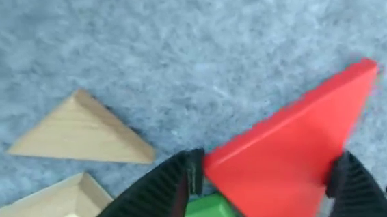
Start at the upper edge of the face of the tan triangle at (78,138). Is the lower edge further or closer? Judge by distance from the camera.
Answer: Further
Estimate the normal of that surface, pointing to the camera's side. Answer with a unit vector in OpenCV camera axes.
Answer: x=-0.05, y=0.52, z=-0.85
